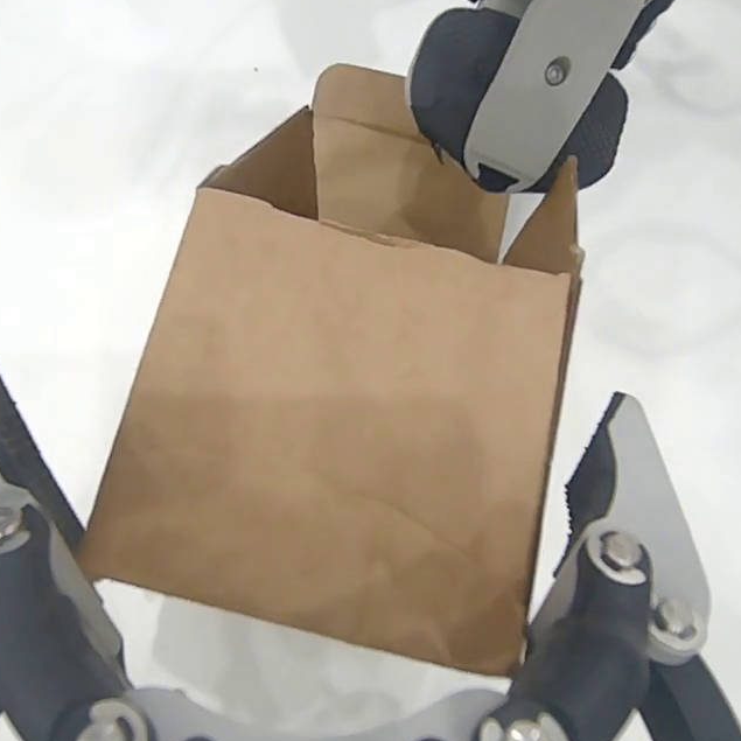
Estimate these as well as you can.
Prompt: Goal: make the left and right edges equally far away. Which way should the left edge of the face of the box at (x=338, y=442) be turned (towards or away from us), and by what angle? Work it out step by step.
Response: Normal (right, down, forward): [0.13, -0.34, -0.93]
Result: Turn it 5 deg away from us.

